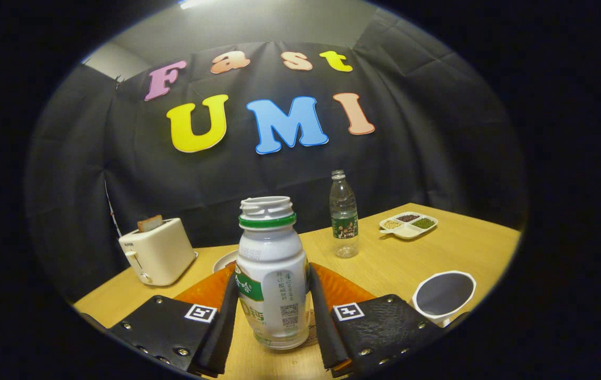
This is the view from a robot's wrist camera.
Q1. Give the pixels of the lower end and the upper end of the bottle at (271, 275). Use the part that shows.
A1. (277, 350) and (267, 196)

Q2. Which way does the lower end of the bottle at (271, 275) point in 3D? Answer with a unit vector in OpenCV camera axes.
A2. x=0.05, y=0.99, z=-0.11

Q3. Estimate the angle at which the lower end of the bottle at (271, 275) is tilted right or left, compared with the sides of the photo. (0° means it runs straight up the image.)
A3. Right by 4 degrees

